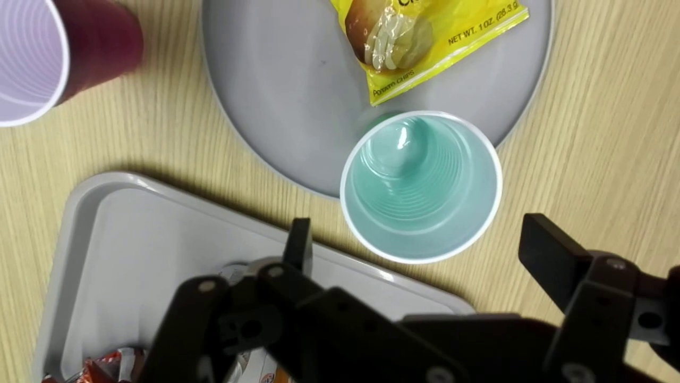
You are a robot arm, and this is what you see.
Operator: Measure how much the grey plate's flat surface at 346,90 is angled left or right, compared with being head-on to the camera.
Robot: 0 degrees.
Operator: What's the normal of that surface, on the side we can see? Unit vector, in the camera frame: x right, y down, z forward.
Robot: x=-0.02, y=0.32, z=-0.95
